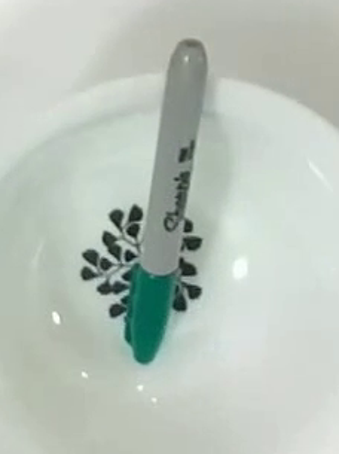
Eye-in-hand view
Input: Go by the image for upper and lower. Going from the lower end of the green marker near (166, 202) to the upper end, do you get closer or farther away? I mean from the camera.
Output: closer
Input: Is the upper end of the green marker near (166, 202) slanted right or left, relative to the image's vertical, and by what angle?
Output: right by 9 degrees
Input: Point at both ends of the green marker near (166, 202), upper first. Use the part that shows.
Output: (193, 39) and (140, 363)
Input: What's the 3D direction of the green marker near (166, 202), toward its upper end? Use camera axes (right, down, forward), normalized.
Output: x=0.11, y=-0.70, z=-0.71
